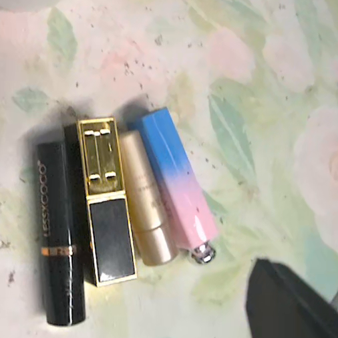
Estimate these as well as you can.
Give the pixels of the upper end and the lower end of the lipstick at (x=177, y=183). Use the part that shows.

(x=153, y=112) and (x=205, y=263)

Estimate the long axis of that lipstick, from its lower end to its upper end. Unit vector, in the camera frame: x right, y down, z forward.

[-0.32, -0.93, -0.20]

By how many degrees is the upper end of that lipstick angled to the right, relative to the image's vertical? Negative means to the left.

-19

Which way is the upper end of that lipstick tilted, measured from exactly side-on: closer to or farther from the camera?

Closer to the camera.

